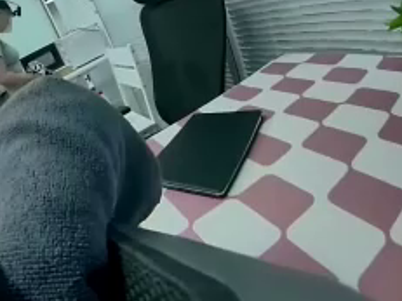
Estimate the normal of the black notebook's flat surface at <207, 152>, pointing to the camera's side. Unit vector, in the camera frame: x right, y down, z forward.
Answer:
[-0.21, -0.80, -0.56]
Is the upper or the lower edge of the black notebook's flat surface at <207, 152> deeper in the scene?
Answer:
The upper edge.
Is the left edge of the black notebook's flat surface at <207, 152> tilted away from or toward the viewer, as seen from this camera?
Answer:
Away from the viewer.
